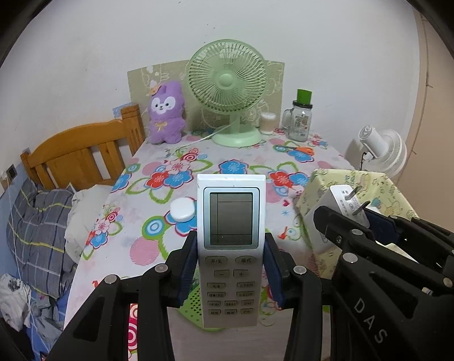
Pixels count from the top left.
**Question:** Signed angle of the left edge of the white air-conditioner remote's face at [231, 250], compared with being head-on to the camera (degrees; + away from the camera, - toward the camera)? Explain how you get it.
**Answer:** Normal (right, down, forward): [0.05, -0.06, -1.00]
Result: -4

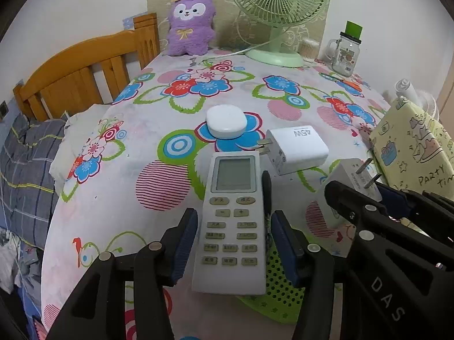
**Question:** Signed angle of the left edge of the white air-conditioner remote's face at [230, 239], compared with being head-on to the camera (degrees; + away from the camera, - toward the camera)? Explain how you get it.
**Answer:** Normal (right, down, forward): [-0.13, -0.63, -0.77]
Result: 7

